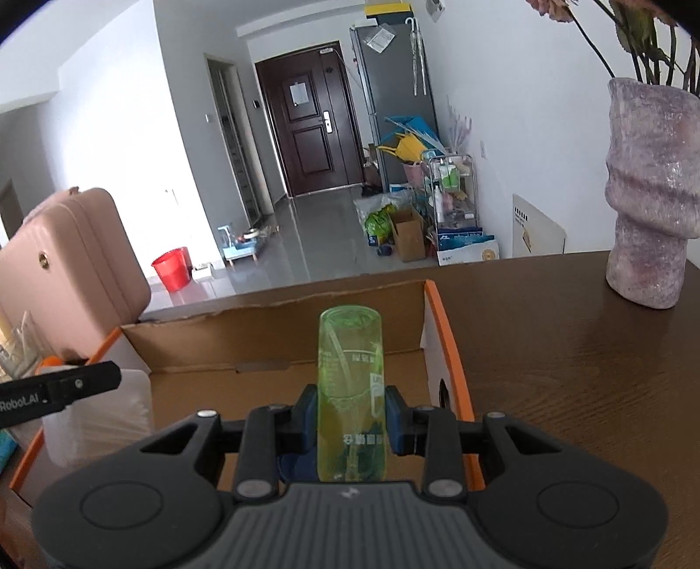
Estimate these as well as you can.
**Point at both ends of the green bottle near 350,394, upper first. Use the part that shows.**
349,305 and 352,482

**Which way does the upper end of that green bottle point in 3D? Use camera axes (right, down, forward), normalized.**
[-0.01, -0.78, 0.63]

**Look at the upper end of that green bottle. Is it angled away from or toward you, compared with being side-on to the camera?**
away

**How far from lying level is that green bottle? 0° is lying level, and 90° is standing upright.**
22°

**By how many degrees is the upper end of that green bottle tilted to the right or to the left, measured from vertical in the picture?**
1° left

